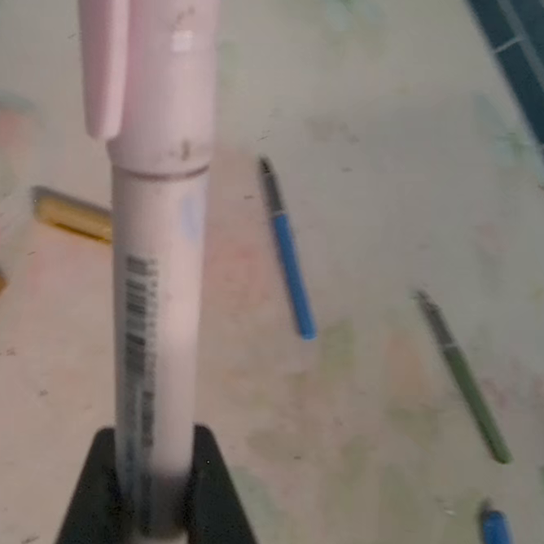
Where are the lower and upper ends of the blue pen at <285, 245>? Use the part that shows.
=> <309, 339> and <263, 157>
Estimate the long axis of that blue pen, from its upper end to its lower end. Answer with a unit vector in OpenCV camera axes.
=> [0.23, 0.97, -0.12]
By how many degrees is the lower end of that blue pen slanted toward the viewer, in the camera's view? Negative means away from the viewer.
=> 9
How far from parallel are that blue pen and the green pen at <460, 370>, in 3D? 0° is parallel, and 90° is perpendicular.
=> 13 degrees.
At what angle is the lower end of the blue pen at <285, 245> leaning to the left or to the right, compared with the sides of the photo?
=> Right by 14 degrees.
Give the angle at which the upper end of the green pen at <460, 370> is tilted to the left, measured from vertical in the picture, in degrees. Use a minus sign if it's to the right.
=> 26
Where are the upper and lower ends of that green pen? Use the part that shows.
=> <420, 288> and <505, 463>
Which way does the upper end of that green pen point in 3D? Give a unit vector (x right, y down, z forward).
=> [-0.40, -0.92, -0.01]
